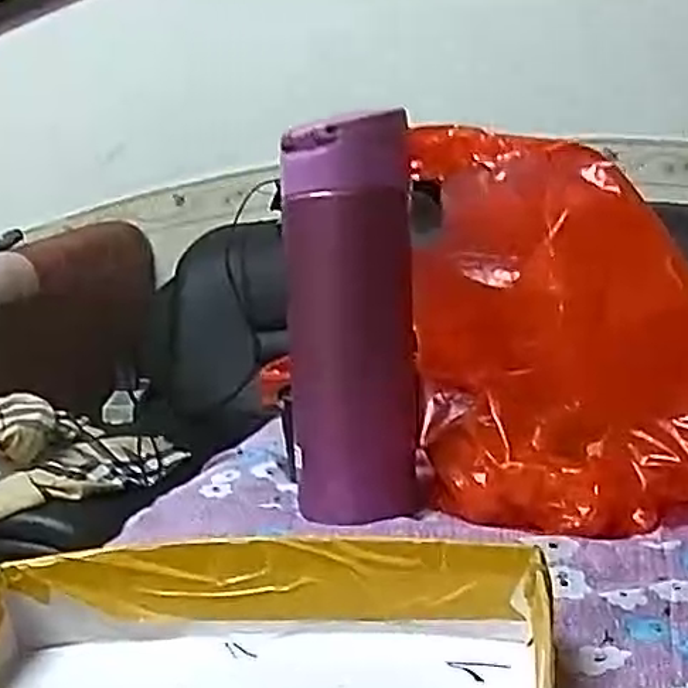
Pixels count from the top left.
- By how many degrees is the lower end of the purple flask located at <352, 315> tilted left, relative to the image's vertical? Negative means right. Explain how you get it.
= Ends: lower <360, 525>; upper <346, 110>
Result: -2
